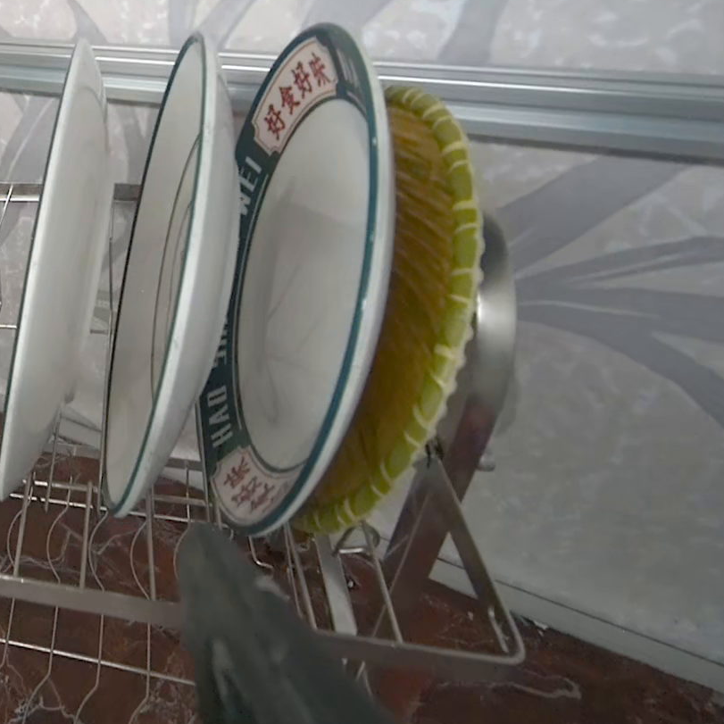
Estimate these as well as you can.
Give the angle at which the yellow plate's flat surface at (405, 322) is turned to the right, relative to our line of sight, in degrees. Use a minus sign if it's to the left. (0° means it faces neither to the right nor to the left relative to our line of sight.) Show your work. Normal (right, down, forward): x=-0.86, y=-0.21, z=-0.47
Result: -59
